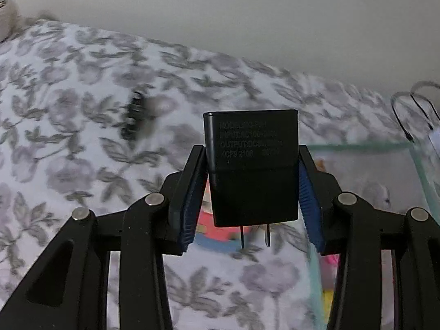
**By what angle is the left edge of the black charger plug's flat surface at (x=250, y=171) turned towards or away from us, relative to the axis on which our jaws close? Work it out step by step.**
Normal (right, down, forward): x=-0.03, y=0.21, z=-0.98
Line between the fingertips: x=1.00, y=0.02, z=-0.09
Result: Towards by 4°.

